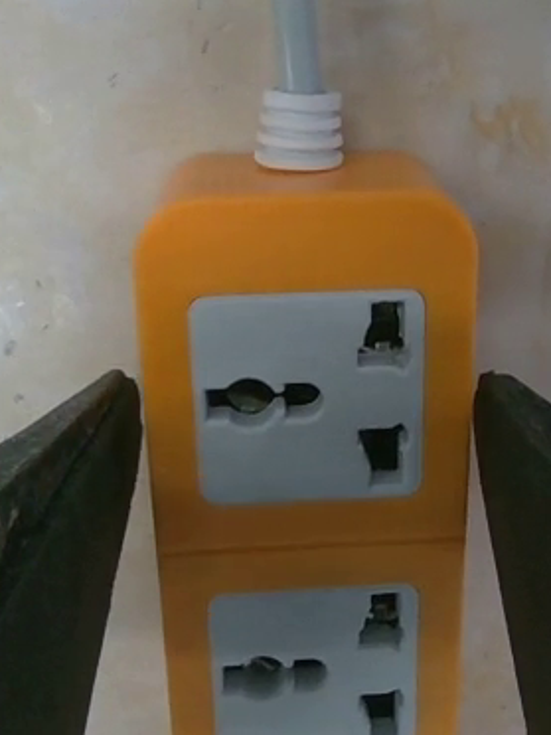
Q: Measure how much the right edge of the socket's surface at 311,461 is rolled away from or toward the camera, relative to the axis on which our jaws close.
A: away from the camera by 4 degrees
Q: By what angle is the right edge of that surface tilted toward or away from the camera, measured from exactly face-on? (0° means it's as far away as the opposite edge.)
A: away from the camera by 3 degrees
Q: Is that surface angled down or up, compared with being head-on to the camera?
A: down
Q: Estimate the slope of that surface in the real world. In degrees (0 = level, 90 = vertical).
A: 0 degrees
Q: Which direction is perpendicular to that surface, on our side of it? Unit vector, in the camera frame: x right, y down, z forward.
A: [0.01, 0.40, -0.92]
